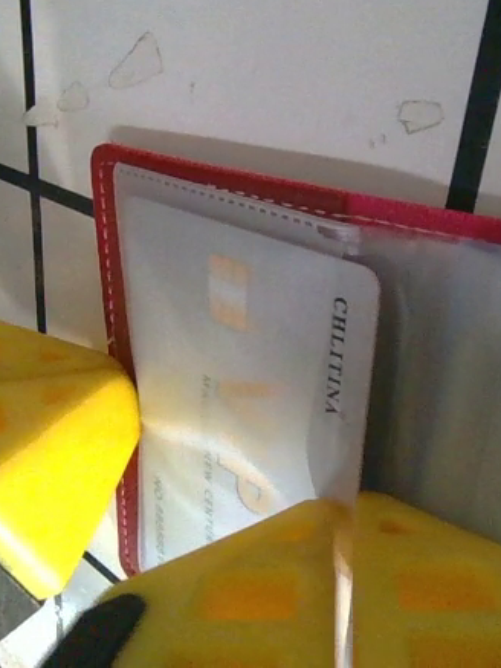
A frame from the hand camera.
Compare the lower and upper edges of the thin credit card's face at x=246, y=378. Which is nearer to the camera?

The upper edge.

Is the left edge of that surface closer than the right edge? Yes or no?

No.

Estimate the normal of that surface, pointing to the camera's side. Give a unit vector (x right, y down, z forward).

[-0.70, 0.29, -0.65]

